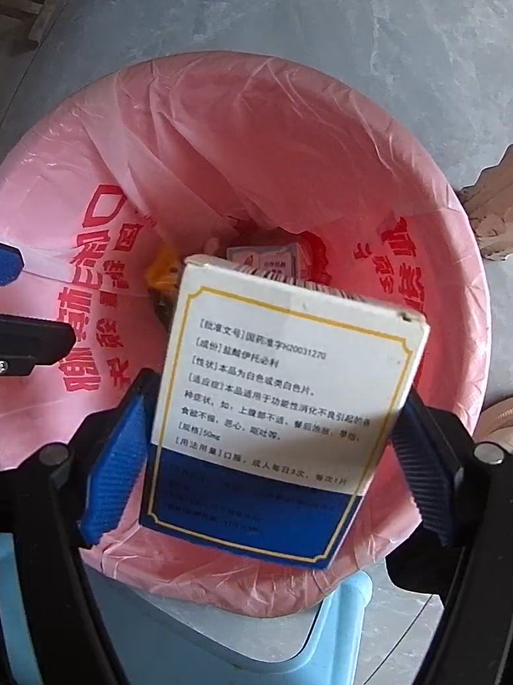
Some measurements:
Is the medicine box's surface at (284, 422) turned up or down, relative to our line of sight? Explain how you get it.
Normal (right, down, forward): x=-0.14, y=0.14, z=-0.98
Result: down
